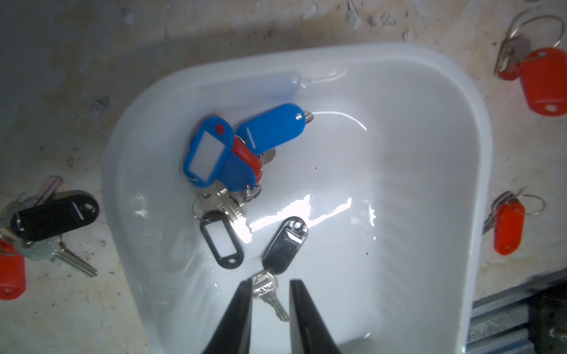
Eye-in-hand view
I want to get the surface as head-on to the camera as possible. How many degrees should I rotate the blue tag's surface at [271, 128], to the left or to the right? Turn it 1 degree to the left
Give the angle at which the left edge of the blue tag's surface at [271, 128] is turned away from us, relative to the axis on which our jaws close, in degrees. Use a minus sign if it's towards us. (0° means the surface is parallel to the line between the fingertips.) -3
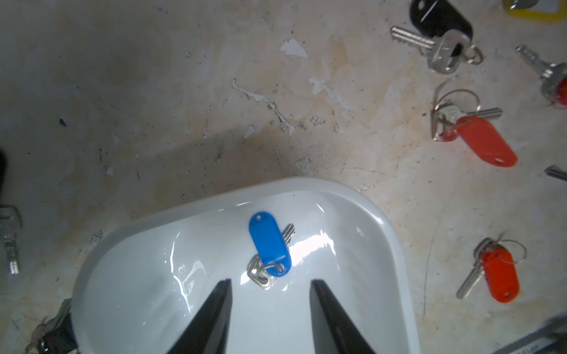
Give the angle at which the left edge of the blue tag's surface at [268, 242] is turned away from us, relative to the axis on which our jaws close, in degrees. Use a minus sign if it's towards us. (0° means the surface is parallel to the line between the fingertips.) 1
